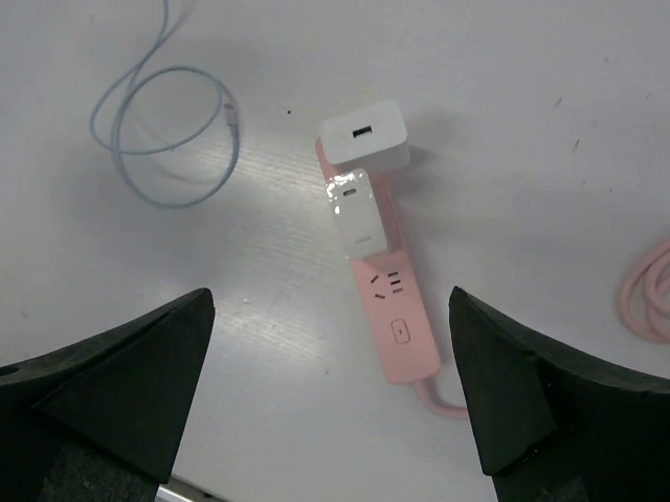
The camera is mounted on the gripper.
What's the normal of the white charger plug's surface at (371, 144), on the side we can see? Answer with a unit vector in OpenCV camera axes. (-0.21, -0.06, -0.97)
